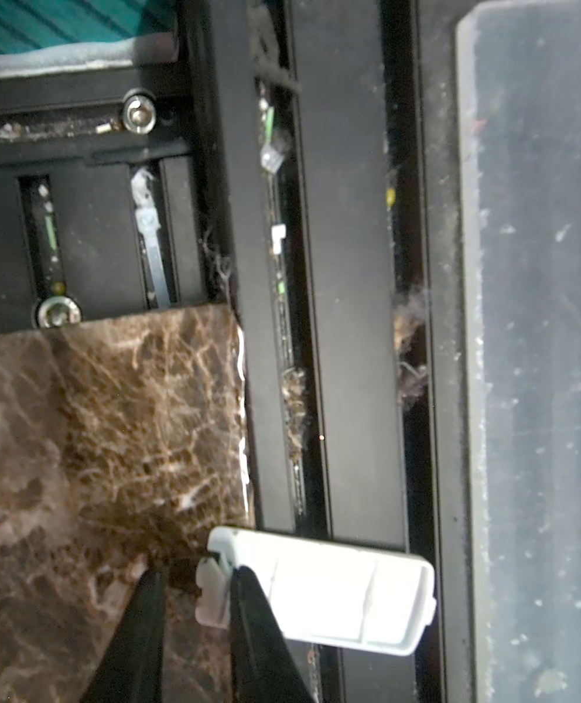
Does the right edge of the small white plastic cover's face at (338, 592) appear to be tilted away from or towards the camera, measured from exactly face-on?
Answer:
Away.
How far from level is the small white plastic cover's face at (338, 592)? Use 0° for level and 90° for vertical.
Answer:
2°.
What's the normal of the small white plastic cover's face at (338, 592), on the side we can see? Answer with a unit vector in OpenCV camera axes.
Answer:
x=0.30, y=0.05, z=-0.95
